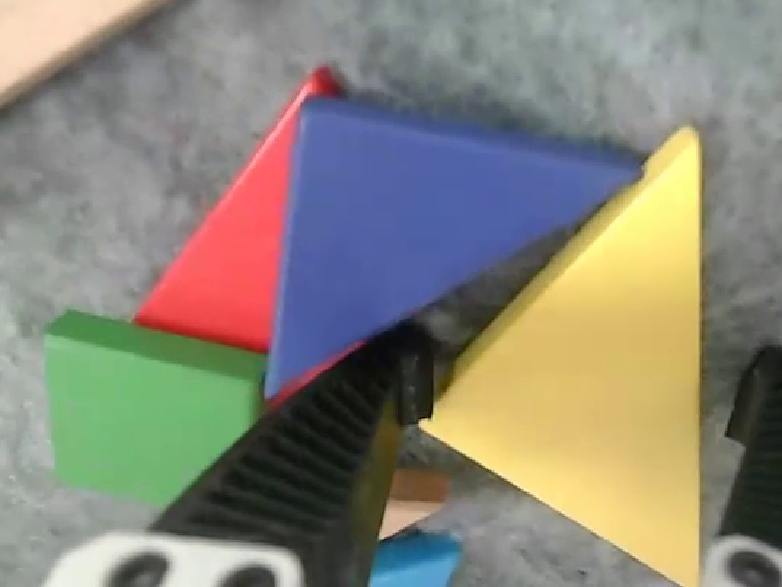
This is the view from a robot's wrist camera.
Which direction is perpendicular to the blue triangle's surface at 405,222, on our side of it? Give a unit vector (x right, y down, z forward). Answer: (-0.09, 0.57, -0.82)
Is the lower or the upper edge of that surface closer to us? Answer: upper
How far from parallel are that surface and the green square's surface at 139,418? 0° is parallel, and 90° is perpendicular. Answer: 4 degrees
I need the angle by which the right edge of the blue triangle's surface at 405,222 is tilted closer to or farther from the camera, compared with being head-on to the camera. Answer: closer by 5 degrees
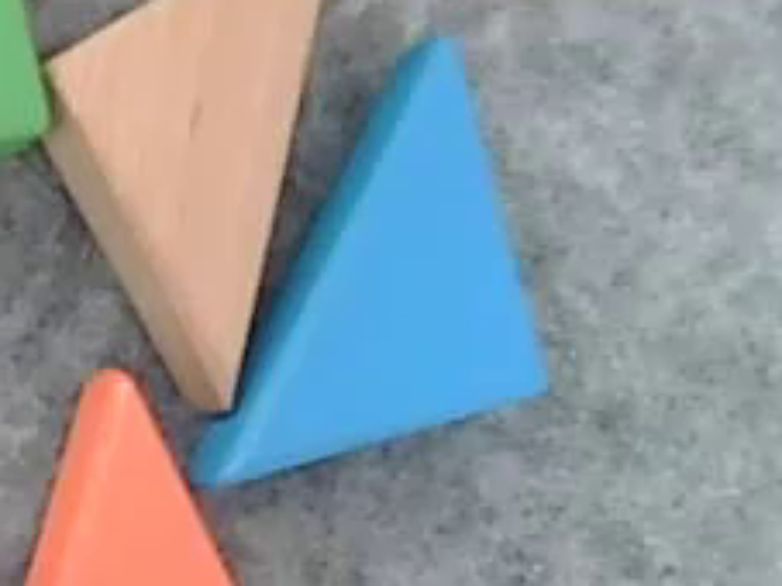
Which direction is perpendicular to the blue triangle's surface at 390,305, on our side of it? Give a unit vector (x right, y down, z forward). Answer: (0.54, -0.12, -0.83)
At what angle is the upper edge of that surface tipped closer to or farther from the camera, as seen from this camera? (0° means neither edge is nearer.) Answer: farther by 8 degrees
